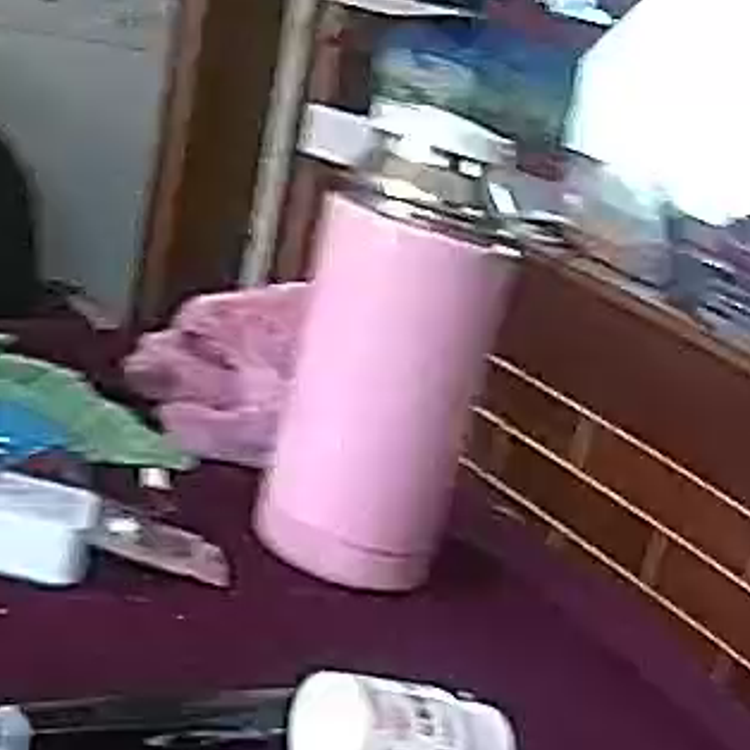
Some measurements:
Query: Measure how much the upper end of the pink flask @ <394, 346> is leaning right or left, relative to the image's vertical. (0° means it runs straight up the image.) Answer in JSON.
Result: {"direction": "right", "degrees": 12}
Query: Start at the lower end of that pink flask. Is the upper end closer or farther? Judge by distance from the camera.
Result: closer
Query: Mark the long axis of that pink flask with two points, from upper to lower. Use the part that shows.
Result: <439, 109> and <338, 583>
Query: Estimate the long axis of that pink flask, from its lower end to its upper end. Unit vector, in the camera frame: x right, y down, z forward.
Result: (0.25, -0.95, -0.18)
